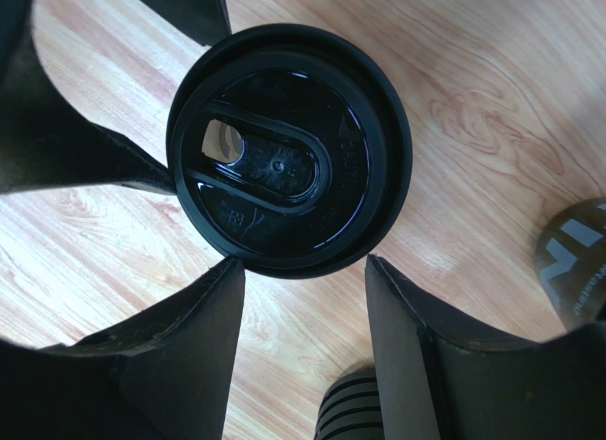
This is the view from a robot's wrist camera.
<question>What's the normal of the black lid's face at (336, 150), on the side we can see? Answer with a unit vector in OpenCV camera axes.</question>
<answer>x=-0.16, y=0.25, z=-0.95</answer>
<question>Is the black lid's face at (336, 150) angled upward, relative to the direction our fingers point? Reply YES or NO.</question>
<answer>YES</answer>
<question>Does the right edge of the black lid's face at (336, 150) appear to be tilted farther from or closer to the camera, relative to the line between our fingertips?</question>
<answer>closer</answer>
